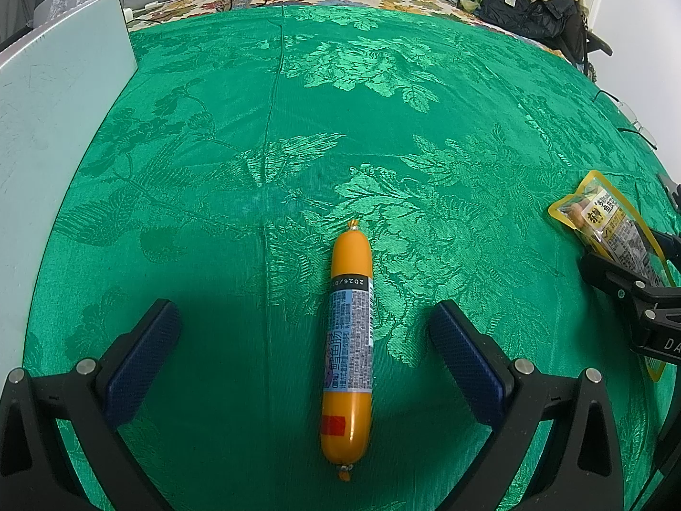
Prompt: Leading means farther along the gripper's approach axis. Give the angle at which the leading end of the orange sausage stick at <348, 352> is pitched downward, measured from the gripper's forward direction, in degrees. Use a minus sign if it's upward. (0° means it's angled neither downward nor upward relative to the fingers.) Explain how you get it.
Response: Ends: upper <349, 219>; lower <340, 481>
Axis, lower to upper (right, down, forward): x=0.01, y=-0.87, z=0.49
Fingers: x=-0.13, y=-0.38, z=0.91
Result: -39

